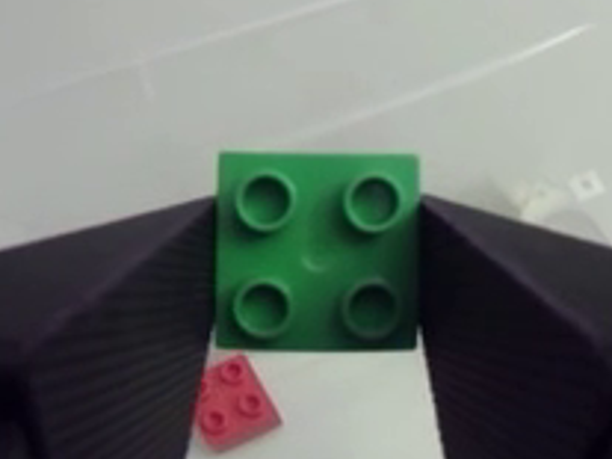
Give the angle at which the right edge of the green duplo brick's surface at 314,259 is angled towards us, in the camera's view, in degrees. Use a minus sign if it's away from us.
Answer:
0
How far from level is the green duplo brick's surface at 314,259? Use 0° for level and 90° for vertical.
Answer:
33°.
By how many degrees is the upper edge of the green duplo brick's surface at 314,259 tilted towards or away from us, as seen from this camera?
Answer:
Towards by 8°.
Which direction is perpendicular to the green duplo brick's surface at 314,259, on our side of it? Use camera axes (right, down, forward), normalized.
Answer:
[0.00, 0.10, -0.99]
